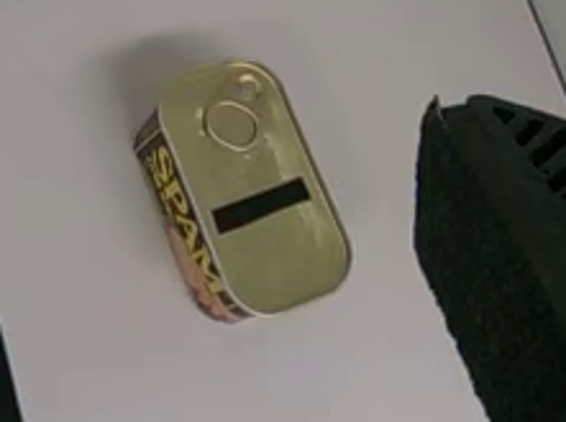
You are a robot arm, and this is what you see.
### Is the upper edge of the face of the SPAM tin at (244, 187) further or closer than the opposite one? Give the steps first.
Normal (right, down, forward): x=0.36, y=-0.22, z=-0.91
Result: further

